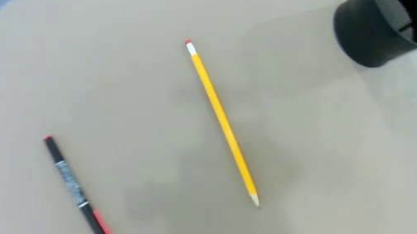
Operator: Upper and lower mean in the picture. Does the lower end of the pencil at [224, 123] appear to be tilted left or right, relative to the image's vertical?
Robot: Right
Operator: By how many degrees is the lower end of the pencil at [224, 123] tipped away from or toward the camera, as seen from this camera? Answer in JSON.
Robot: {"direction": "toward", "degrees": 2}
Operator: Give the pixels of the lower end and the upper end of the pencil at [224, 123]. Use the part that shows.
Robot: [258, 207] and [186, 40]
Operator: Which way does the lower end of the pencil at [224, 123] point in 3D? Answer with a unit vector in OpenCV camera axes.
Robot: (0.39, 0.92, -0.07)
